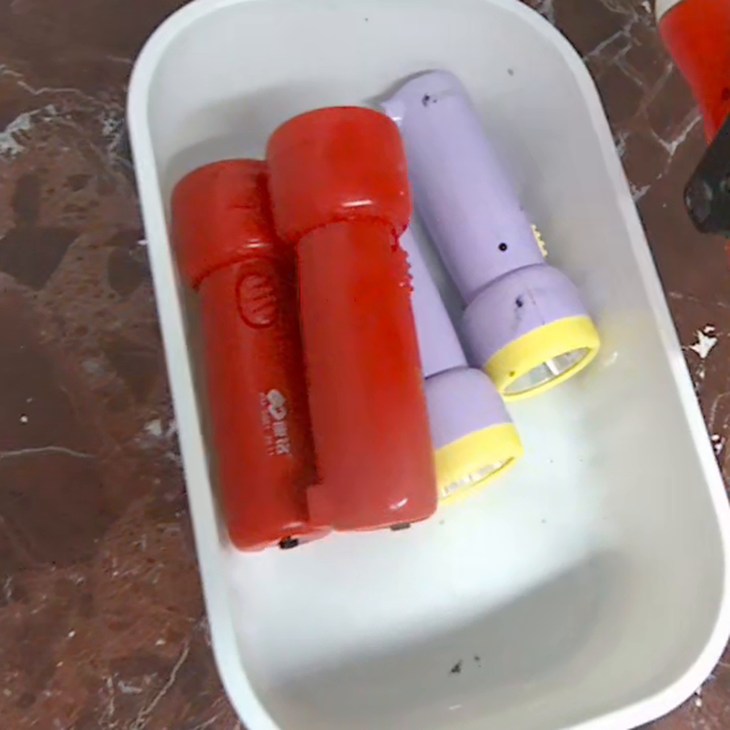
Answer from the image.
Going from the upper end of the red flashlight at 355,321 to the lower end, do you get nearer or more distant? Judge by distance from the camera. Nearer.
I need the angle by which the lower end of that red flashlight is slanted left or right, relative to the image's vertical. 9 deg right.
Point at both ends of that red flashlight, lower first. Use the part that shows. 387,527 and 321,108
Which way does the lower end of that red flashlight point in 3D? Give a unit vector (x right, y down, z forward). [0.16, 0.98, -0.13]
